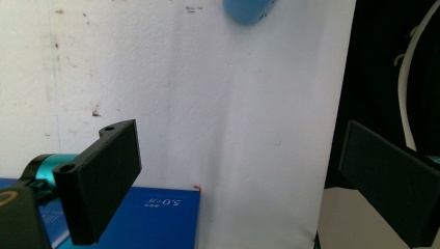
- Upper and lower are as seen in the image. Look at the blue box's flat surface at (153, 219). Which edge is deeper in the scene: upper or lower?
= upper
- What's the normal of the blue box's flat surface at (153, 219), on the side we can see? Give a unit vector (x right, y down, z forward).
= [0.07, -0.98, -0.20]
